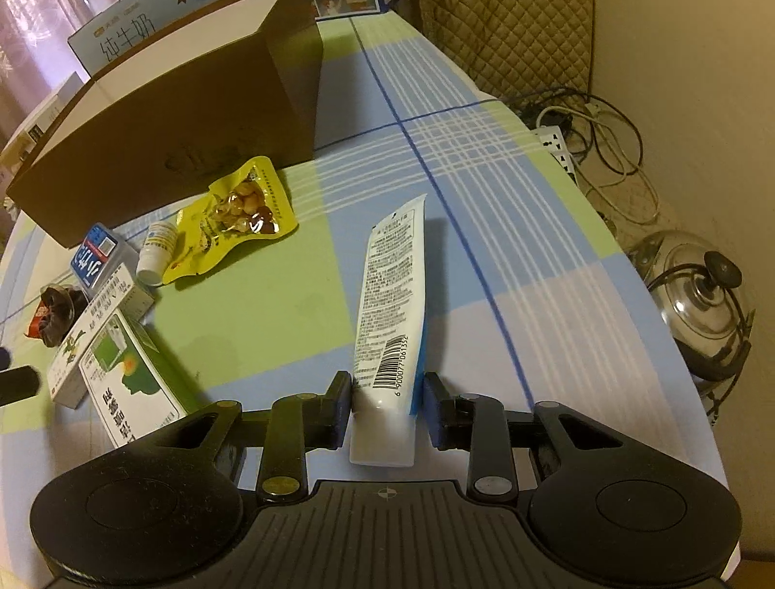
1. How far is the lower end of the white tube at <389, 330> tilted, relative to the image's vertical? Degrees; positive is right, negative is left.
-3
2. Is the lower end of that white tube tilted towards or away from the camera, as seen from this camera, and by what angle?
Towards by 33°.
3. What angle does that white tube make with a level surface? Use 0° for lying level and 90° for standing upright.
7°.
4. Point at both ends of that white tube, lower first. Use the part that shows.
<382, 467> and <396, 192>
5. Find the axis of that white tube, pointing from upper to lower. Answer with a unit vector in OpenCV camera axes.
x=-0.05, y=0.83, z=-0.56
